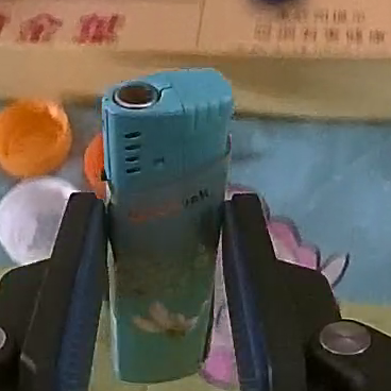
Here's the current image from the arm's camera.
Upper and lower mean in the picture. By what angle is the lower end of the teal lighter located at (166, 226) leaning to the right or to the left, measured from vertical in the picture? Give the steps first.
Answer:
Ends: lower (162, 383); upper (170, 67)
Result: 2 deg left.
